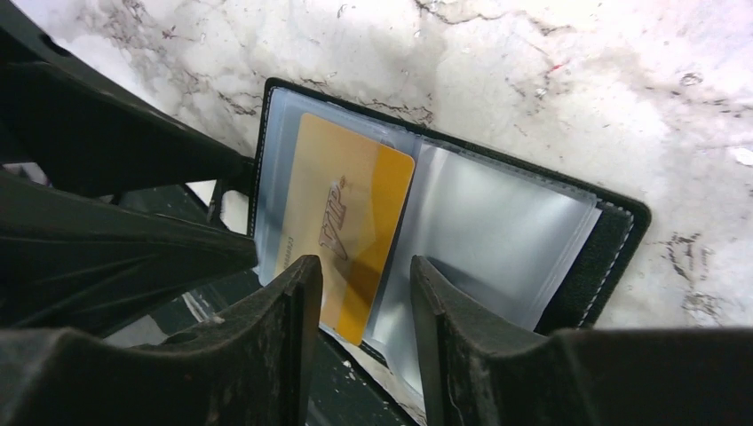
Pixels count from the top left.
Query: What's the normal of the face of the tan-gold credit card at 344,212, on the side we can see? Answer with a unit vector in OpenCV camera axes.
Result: (-0.54, 0.17, -0.82)
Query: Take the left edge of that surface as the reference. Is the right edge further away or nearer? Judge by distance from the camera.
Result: Nearer.
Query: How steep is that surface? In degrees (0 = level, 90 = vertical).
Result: 2°.
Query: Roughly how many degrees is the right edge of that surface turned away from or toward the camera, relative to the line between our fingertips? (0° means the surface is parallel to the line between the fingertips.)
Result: 32° toward the camera.
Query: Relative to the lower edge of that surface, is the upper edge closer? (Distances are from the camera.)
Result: Yes.
